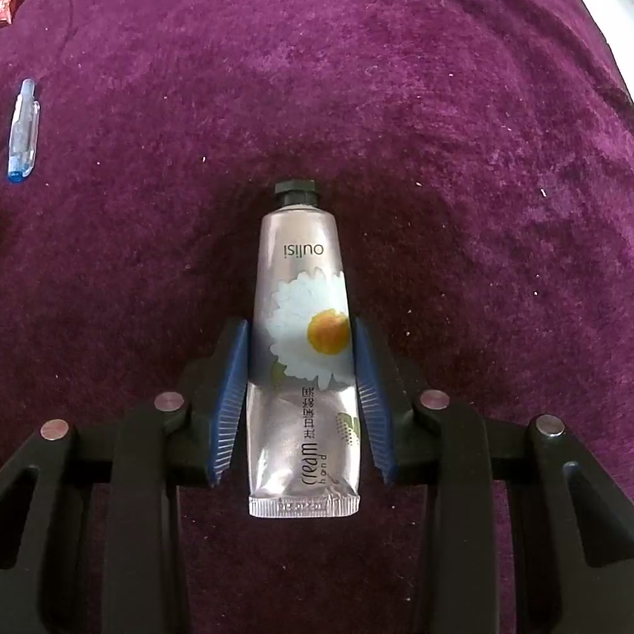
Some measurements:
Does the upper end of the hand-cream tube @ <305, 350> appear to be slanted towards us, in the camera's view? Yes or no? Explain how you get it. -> Ends: upper <303, 180>; lower <307, 518>
Axis, lower to upper (right, down, forward): x=-0.03, y=-0.96, z=0.29
Result: No
